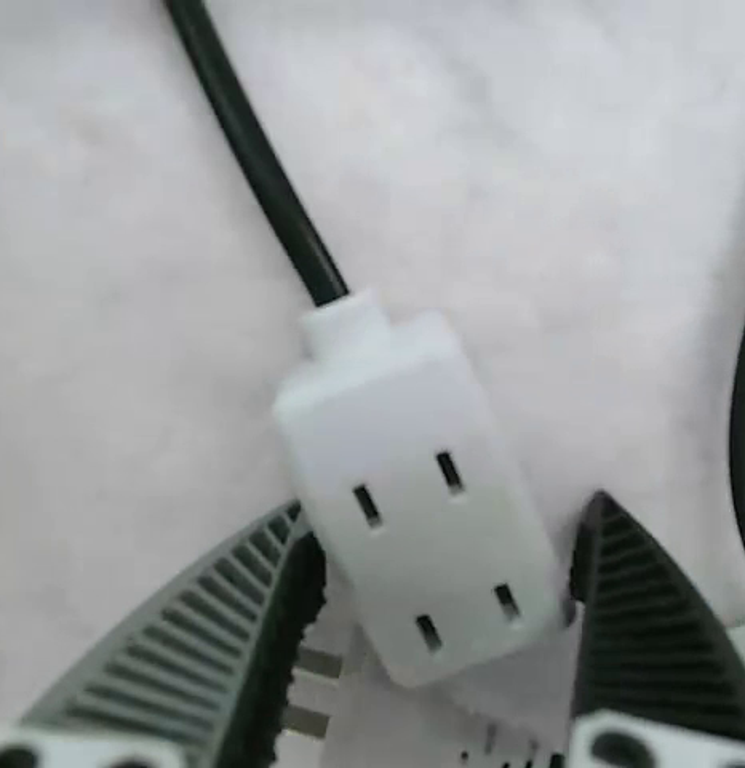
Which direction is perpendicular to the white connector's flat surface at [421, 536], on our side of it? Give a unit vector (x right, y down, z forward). x=0.02, y=0.28, z=-0.96
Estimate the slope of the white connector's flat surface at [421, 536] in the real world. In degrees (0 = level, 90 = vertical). 4°
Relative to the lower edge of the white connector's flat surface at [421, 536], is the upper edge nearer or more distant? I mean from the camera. nearer
